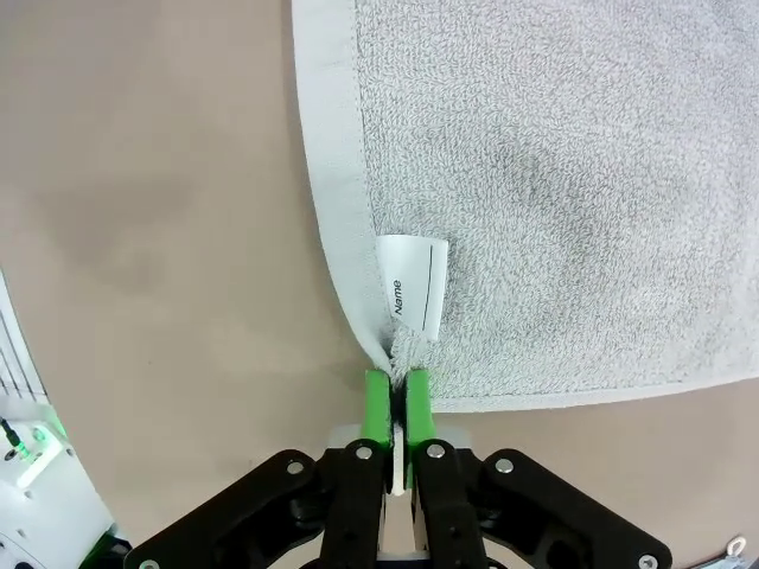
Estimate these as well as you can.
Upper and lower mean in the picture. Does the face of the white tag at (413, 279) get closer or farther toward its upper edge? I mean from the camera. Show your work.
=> Normal (right, down, forward): (-0.17, 0.33, -0.93)
Result: closer
